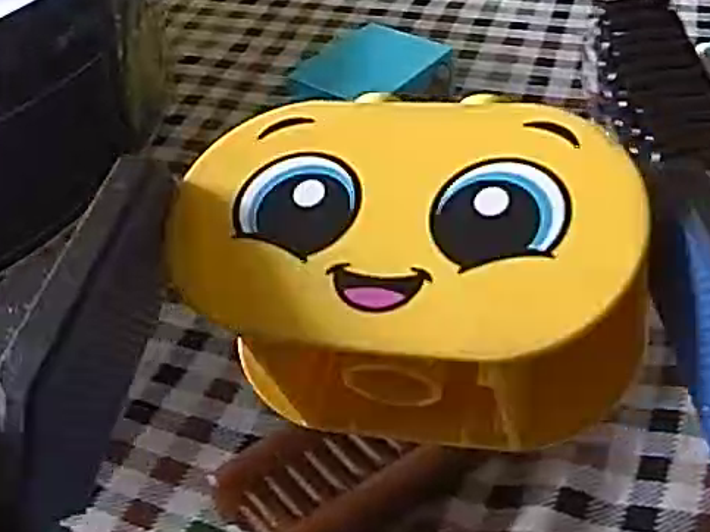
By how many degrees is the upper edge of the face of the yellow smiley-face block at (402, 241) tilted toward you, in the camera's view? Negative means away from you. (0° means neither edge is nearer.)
-33
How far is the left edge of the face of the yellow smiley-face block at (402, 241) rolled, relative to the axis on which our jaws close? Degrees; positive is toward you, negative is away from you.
-10
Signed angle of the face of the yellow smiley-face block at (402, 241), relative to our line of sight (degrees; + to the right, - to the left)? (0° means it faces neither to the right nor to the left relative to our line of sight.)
-12
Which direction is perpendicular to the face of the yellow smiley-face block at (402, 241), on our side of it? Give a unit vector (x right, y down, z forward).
[-0.21, -0.52, -0.83]
